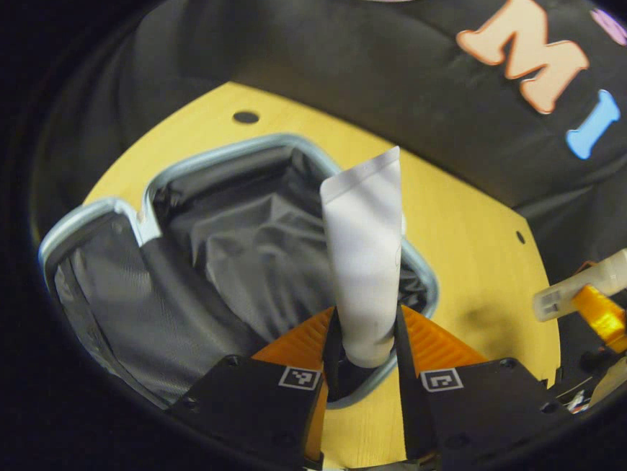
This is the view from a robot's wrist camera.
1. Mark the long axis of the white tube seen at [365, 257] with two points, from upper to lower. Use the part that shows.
[364, 146] and [368, 367]
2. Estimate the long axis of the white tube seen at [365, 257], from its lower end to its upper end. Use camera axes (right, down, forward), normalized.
[-0.10, -0.90, -0.42]
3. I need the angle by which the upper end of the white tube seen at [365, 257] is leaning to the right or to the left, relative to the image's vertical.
1° to the left
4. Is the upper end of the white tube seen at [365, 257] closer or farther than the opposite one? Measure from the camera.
closer
